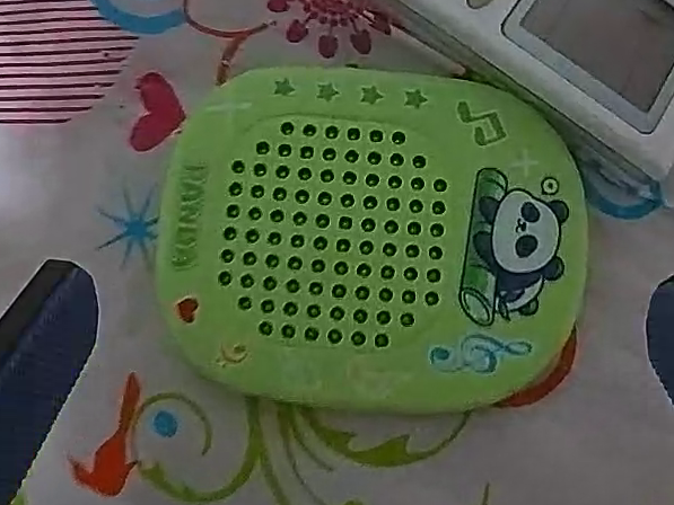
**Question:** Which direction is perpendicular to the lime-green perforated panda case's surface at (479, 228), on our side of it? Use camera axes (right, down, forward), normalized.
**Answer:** [-0.04, -0.06, -1.00]

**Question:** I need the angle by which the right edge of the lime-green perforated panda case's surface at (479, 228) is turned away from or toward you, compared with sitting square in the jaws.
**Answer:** 0 degrees

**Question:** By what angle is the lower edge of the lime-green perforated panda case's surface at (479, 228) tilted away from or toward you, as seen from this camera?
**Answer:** 5 degrees toward

